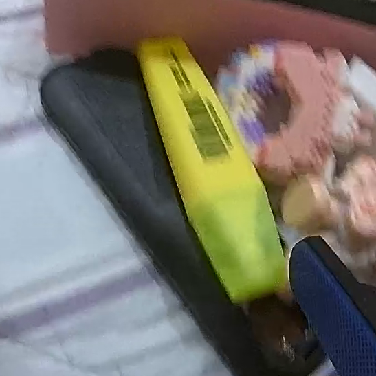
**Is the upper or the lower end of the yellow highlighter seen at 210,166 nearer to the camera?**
lower

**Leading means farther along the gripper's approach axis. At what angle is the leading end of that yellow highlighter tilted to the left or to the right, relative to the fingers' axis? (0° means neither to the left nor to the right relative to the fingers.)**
16 degrees left

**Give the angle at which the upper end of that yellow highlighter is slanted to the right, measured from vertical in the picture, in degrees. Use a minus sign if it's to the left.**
-22

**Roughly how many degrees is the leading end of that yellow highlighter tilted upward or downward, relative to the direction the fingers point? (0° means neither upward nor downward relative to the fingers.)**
37 degrees up

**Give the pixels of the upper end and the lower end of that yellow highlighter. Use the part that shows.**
154,36 and 261,297

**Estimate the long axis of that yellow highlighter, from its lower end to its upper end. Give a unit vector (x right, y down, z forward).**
(-0.32, -0.85, 0.42)

